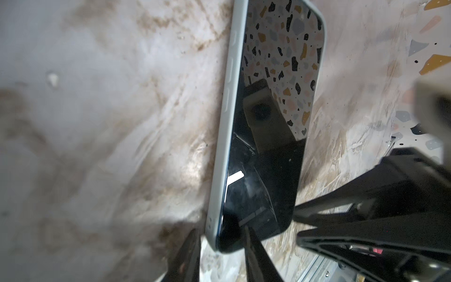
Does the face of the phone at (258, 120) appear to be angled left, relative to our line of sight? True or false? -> false
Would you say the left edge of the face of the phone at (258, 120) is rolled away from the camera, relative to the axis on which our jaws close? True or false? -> false
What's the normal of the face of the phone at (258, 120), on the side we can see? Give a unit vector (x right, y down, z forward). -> [0.52, 0.14, -0.84]
